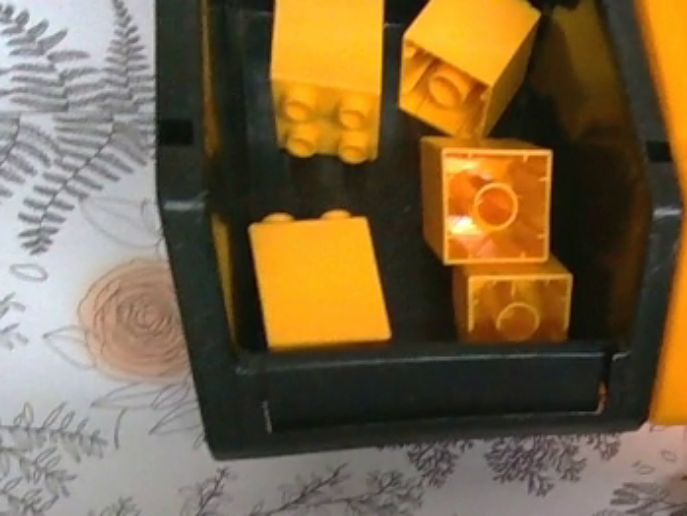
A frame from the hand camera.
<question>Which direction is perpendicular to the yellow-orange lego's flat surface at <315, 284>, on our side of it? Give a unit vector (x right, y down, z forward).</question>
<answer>x=0.02, y=-0.52, z=-0.85</answer>
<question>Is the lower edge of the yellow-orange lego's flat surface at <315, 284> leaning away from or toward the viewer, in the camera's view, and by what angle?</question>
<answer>30 deg toward the viewer</answer>
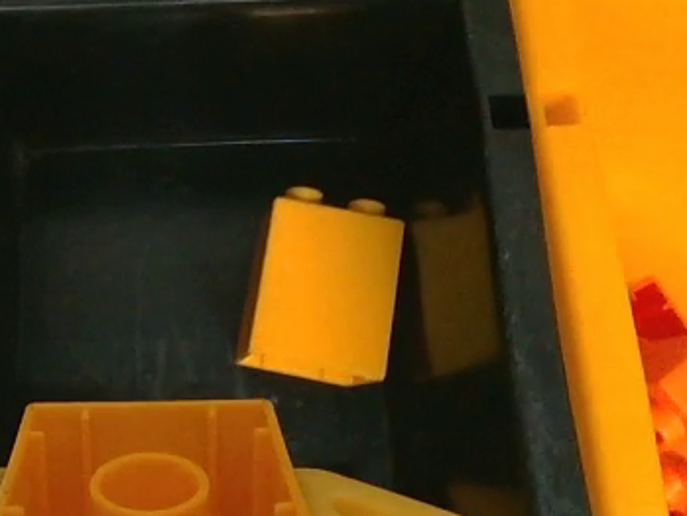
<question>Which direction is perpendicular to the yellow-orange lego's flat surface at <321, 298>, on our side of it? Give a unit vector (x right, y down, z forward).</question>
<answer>x=0.24, y=-0.18, z=-0.95</answer>
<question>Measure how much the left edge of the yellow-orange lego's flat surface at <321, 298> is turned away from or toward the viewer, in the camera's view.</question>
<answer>12 deg toward the viewer</answer>
